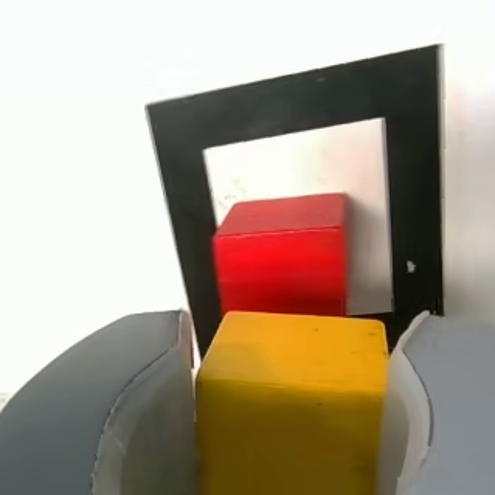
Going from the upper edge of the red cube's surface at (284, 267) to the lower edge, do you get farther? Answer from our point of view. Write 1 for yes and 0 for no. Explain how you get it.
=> Normal (right, down, forward): [-0.15, 0.28, -0.95]
Result: 1
